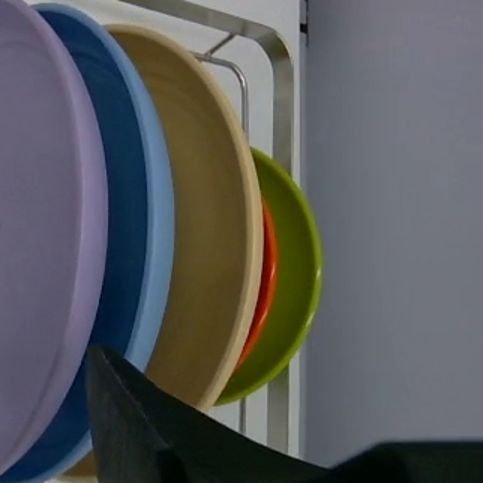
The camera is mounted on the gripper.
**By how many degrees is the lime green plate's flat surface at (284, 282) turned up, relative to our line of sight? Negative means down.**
9

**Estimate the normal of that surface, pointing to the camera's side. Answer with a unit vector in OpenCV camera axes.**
[-0.02, -0.22, -0.97]

